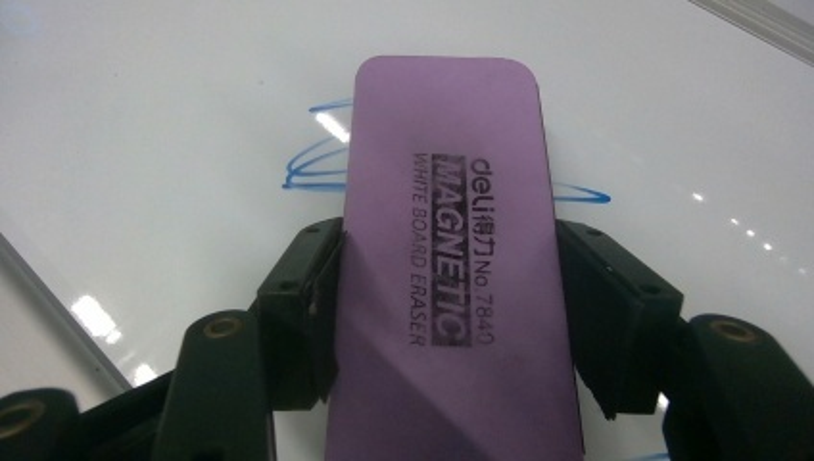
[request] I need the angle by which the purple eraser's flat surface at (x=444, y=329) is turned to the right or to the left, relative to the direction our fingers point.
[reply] 2 deg to the left
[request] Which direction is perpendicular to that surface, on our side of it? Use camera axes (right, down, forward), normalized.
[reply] (-0.03, -0.26, -0.96)
